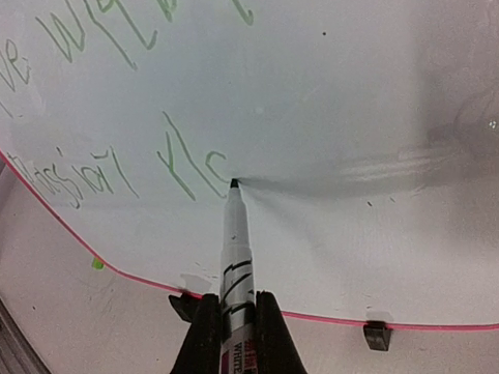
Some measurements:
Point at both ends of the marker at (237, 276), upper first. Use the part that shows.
(234, 179) and (241, 373)

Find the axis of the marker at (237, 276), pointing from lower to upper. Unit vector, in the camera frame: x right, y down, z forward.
(-0.06, -0.51, 0.86)

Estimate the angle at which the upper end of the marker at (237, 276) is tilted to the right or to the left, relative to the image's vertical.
Left by 2°

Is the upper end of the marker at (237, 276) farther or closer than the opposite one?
Farther

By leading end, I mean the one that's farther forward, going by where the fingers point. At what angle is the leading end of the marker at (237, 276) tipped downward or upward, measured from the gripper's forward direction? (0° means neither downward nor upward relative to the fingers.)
Down by 5°

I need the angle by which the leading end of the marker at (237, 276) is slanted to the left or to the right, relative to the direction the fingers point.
Left by 2°

